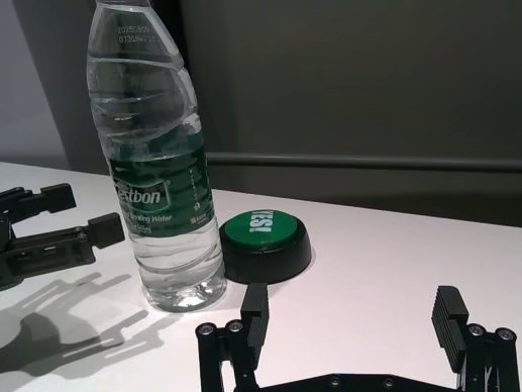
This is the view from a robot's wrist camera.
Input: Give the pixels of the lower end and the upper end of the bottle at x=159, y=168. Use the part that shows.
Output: x=187, y=311 and x=126, y=0
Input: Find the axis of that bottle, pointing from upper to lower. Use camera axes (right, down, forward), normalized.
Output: (0.06, 0.93, 0.37)
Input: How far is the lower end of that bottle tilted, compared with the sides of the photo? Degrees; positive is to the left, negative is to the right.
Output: -11
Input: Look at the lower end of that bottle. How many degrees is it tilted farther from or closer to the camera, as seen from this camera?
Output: farther from the camera by 19 degrees
